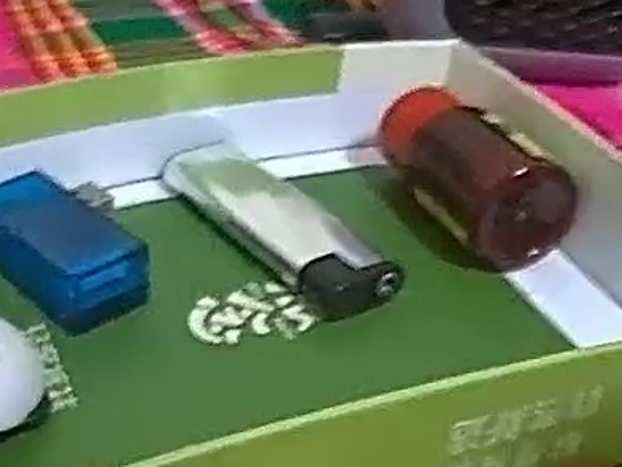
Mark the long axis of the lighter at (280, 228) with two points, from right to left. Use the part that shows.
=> (382, 310) and (177, 149)
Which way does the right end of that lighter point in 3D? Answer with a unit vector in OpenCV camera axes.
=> [0.57, 0.46, -0.68]
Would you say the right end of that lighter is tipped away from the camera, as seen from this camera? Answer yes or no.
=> No.
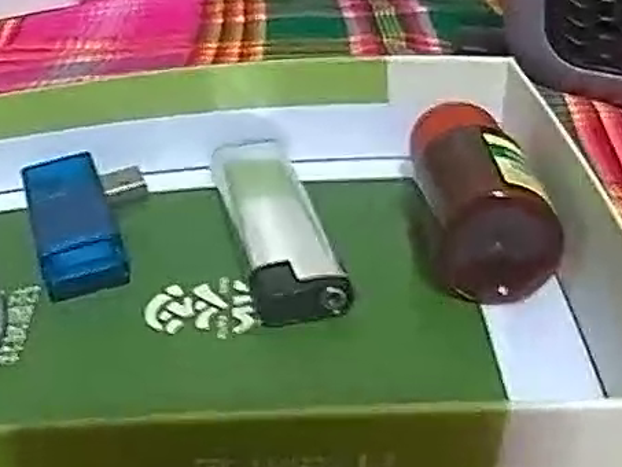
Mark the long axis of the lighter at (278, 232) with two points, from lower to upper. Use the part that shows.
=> (315, 325) and (241, 139)
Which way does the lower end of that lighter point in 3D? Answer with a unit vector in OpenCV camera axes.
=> [0.23, 0.53, -0.81]
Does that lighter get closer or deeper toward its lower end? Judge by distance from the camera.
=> Closer.
